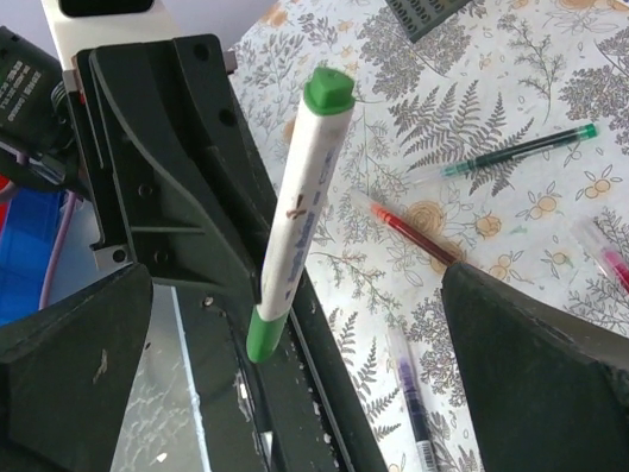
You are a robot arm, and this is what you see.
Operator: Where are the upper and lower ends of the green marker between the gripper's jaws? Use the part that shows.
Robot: (336, 70) and (259, 363)
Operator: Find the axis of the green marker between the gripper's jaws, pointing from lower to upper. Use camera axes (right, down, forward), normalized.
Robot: (0.20, -0.66, -0.73)
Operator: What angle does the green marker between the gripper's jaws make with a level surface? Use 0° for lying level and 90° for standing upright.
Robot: 41°.
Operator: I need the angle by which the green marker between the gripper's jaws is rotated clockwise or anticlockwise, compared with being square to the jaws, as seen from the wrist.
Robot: Clockwise by 11°.
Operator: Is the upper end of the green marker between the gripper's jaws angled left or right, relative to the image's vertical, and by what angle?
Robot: Right by 15°.
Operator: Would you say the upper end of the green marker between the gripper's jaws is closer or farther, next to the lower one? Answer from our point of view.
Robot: Closer.
